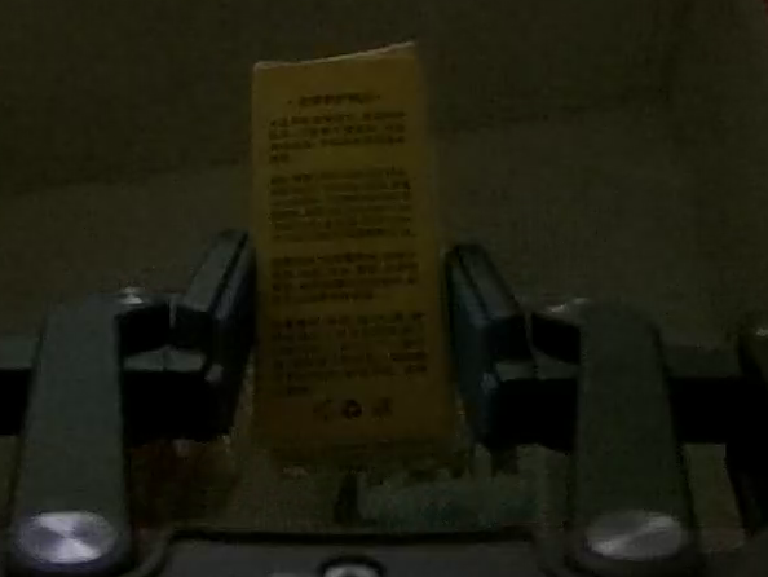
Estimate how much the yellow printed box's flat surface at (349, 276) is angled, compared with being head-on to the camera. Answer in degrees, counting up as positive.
10
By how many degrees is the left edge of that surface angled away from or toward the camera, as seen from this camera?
Away by 7 degrees
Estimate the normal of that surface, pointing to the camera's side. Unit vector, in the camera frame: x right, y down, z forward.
(-0.08, -0.16, -0.98)
